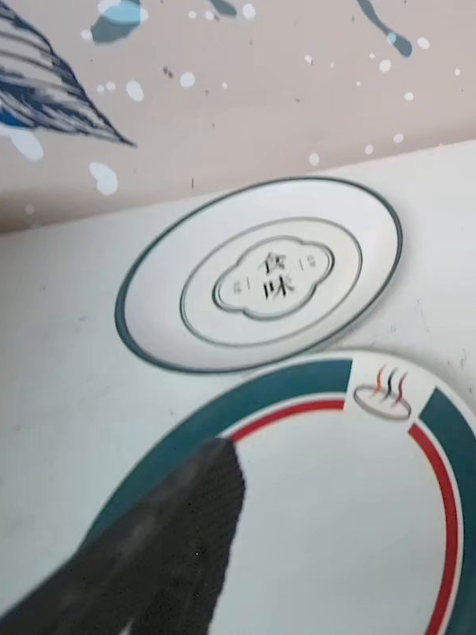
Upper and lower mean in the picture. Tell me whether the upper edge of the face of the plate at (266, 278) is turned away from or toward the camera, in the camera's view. Away from the camera.
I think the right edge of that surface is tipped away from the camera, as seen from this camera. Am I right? No.
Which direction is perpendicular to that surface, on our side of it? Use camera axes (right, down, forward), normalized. x=-0.26, y=-0.69, z=-0.67
